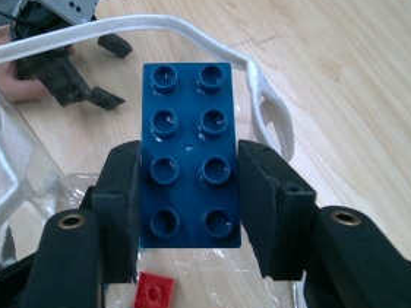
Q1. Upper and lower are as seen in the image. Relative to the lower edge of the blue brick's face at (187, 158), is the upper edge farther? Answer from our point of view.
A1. yes

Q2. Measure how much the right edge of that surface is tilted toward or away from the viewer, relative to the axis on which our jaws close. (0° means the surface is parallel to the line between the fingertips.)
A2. 4° toward

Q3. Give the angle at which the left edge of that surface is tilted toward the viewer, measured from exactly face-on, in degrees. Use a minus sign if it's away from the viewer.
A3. 1

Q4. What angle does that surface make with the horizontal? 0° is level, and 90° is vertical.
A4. 10°

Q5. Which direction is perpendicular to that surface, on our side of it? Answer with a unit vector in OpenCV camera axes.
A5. [0.07, -0.24, -0.97]

